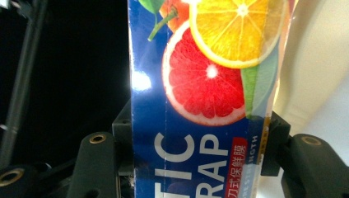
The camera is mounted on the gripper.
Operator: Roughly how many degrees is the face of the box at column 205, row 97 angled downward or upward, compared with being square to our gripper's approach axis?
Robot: 2° upward.
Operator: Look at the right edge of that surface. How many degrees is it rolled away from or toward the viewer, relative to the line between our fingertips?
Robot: 5° toward the viewer.
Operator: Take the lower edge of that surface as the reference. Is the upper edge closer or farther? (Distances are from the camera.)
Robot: Closer.
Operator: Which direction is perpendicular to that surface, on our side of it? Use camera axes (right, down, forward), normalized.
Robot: x=-0.08, y=0.27, z=-0.96
